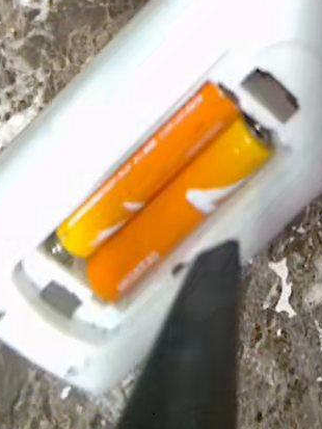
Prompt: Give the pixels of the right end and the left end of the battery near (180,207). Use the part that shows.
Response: (257,130) and (93,291)

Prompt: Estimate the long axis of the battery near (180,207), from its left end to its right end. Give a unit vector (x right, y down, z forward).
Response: [0.68, -0.57, -0.46]

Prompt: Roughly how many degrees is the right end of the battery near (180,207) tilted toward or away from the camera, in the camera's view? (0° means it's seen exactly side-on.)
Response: toward the camera by 26°

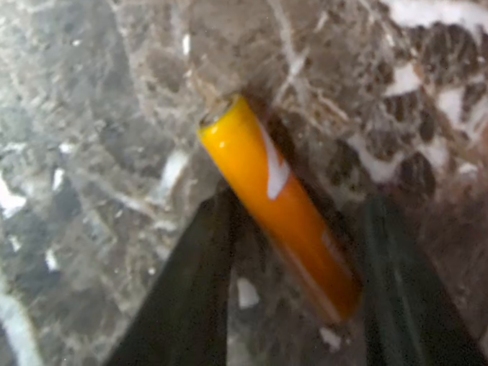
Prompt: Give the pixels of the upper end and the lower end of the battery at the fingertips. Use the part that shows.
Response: (215,109) and (352,313)

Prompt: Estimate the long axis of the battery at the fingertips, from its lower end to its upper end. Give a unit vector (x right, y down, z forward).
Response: [-0.59, -0.73, -0.34]

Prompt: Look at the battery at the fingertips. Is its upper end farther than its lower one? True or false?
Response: false

